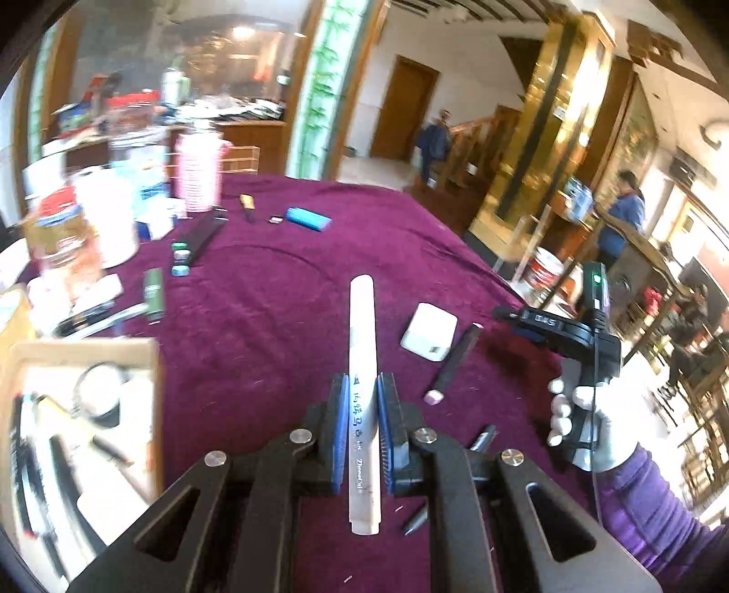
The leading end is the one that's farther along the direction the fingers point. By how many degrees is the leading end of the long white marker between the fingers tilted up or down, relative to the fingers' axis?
Up by 41°
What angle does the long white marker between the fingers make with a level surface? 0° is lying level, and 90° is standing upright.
15°
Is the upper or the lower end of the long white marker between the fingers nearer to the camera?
The lower end
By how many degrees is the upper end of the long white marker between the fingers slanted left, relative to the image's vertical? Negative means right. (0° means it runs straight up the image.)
1
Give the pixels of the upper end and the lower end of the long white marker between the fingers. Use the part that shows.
x=362, y=274 and x=365, y=535
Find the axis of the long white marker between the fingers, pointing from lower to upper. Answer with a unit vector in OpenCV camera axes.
x=-0.01, y=-0.81, z=0.58
